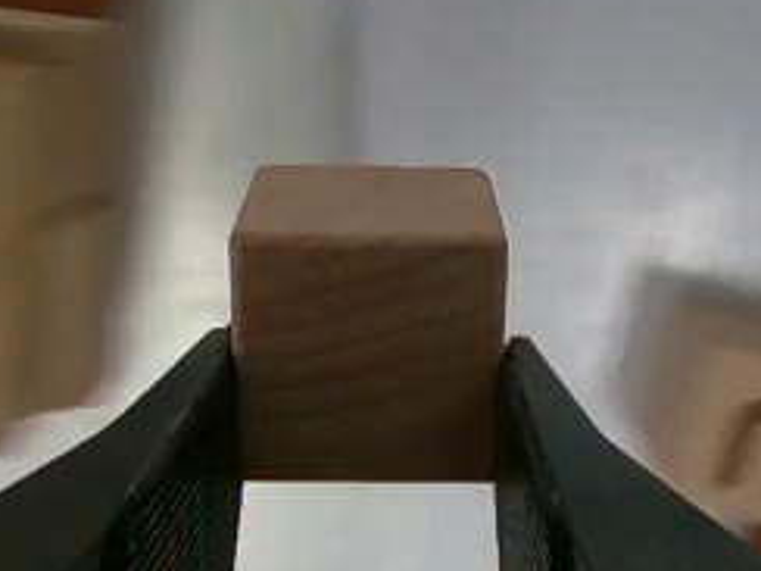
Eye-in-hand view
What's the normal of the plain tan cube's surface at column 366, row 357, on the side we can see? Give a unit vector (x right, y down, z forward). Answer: (-0.03, 0.38, -0.92)
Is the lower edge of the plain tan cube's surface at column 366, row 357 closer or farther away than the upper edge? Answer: Farther away
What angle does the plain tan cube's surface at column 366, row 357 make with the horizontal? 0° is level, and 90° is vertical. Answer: 8 deg
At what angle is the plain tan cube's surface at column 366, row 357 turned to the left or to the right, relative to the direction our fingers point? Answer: 0 deg
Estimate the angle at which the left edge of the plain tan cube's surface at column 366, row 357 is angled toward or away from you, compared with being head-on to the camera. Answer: Away by 3 deg
